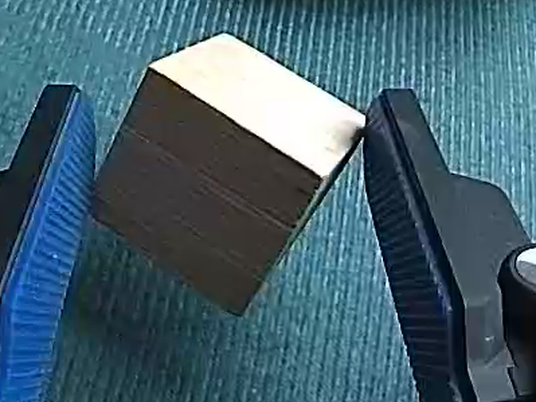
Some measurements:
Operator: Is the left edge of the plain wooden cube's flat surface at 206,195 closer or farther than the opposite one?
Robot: farther
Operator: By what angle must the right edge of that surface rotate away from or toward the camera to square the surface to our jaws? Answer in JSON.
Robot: {"turn": "away", "degrees": 28}
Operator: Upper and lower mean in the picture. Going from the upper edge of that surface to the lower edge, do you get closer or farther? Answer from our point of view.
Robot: farther
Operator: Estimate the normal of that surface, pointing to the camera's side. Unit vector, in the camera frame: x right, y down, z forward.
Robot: (-0.40, 0.47, -0.78)
